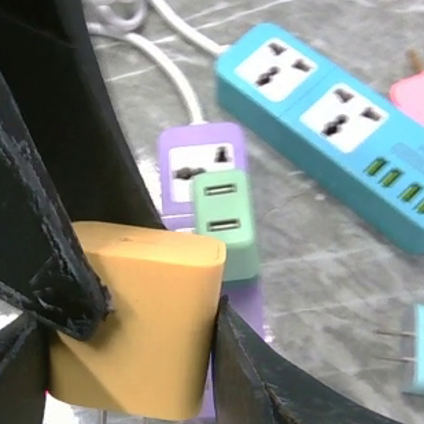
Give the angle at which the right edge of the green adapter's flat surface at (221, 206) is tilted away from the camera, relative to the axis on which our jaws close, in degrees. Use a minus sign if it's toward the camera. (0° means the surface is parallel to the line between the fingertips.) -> -12
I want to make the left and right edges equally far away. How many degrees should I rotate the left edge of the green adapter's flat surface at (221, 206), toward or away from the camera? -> Turn it 6° toward the camera.
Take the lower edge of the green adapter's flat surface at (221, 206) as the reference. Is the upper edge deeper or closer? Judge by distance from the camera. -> Deeper.
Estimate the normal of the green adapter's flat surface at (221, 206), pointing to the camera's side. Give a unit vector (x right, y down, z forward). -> x=-0.11, y=-0.50, z=-0.86
